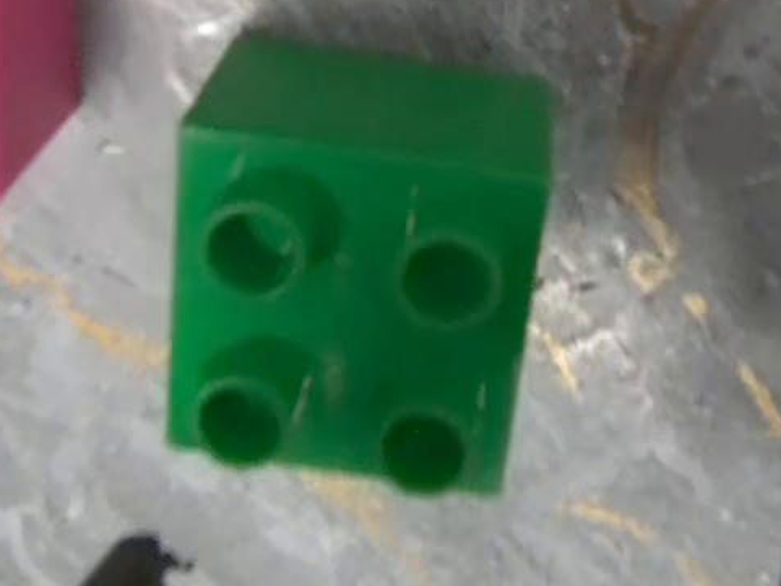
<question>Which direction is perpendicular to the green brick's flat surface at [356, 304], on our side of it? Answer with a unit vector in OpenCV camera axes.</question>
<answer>(-0.16, 0.46, -0.87)</answer>
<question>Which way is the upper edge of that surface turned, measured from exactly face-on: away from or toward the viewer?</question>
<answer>toward the viewer</answer>
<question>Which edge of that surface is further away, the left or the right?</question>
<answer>the left edge</answer>
